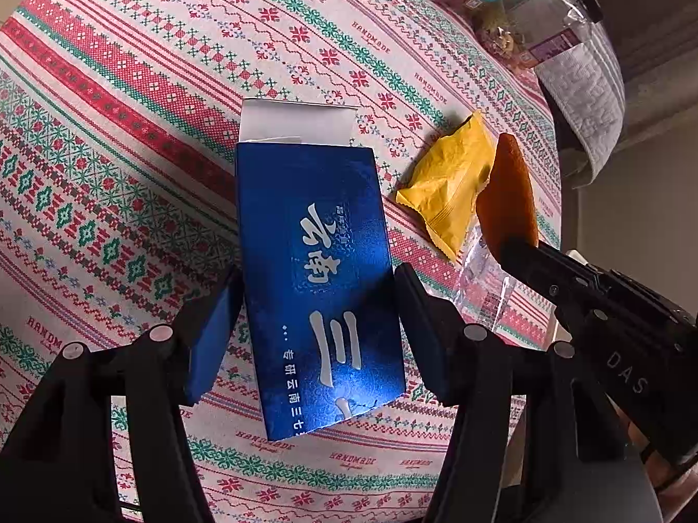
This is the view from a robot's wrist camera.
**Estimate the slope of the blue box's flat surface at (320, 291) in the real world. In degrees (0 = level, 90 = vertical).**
7°

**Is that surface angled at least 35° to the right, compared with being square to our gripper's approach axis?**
Nope

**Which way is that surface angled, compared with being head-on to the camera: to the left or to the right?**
To the right

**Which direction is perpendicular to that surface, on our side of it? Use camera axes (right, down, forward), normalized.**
[0.41, -0.09, -0.91]

